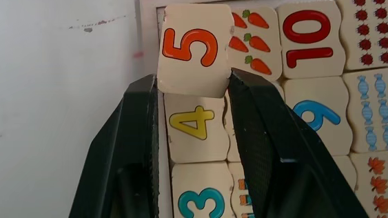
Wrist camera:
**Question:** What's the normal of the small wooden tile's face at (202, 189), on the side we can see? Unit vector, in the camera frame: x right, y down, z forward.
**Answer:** (-0.02, 0.13, -0.99)

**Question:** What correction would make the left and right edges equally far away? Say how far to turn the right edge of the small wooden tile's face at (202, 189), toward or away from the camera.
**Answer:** 0°

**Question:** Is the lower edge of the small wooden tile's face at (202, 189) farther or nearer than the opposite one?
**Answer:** farther

